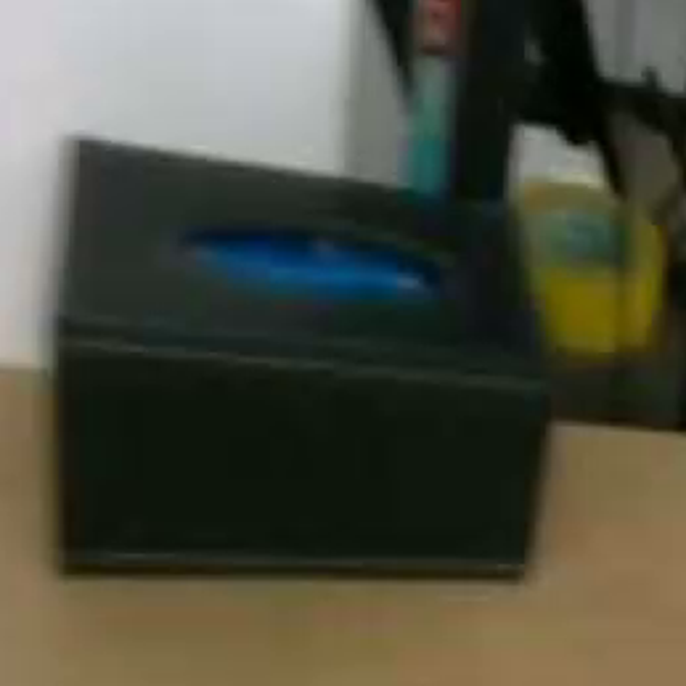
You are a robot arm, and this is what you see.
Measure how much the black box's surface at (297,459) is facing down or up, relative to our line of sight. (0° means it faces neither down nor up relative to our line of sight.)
Down by 34 degrees.
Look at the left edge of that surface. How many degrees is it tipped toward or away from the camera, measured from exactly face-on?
Toward the camera by 2 degrees.
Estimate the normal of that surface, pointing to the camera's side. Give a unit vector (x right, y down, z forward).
x=0.04, y=0.51, z=-0.86
